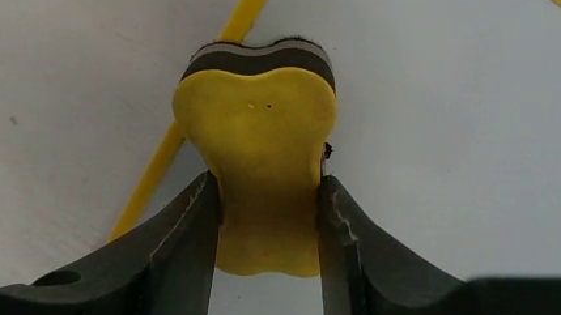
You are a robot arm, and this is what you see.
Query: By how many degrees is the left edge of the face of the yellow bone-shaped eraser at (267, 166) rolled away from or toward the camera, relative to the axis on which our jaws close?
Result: 1 degree away.
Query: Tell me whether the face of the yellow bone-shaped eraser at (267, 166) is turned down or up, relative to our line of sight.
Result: Down.
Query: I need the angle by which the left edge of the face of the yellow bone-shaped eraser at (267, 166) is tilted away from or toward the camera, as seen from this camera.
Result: 4 degrees away.
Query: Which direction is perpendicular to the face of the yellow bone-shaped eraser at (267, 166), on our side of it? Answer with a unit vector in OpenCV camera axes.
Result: [-0.04, 0.57, -0.82]
